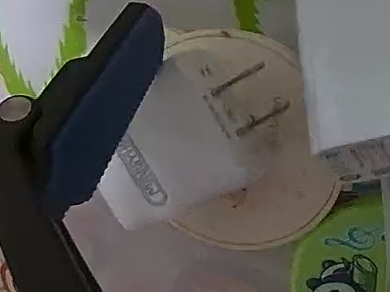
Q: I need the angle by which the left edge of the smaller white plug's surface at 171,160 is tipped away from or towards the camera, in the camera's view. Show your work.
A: Normal (right, down, forward): x=-0.38, y=0.23, z=-0.90
Result: away by 26°
